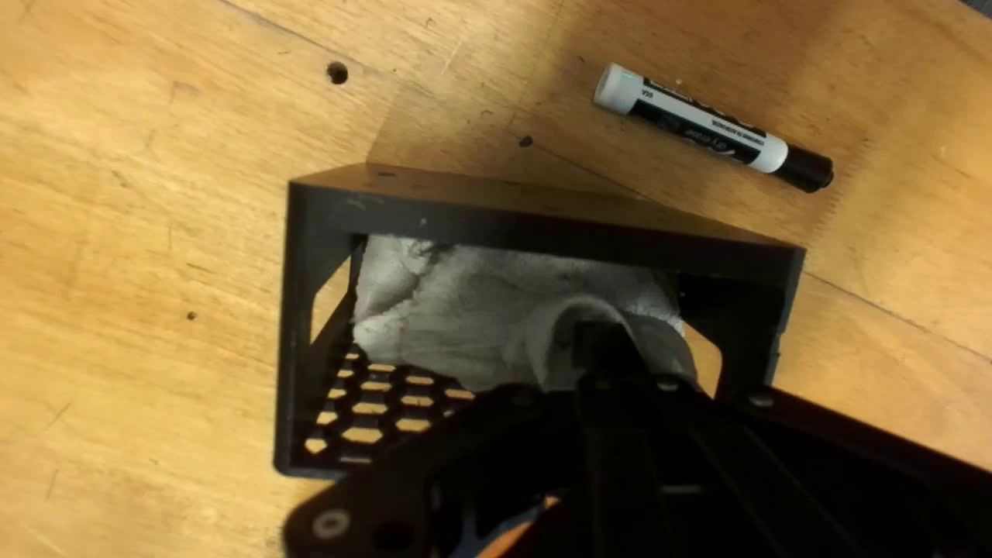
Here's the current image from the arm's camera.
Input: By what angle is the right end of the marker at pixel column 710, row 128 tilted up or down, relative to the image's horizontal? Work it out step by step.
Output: Ends: right column 830, row 182; left column 600, row 79
Result: 24° down
